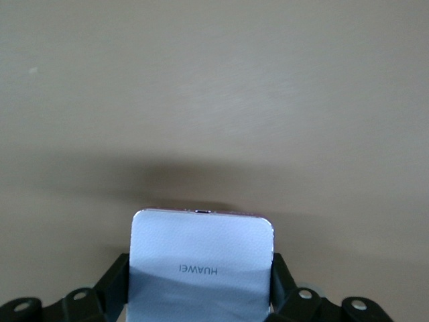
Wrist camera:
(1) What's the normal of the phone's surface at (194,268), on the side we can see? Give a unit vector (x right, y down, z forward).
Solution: x=-0.05, y=-0.05, z=-1.00
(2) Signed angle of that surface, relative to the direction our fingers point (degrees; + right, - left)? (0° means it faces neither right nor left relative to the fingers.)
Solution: -2
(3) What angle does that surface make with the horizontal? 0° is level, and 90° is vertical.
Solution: 9°
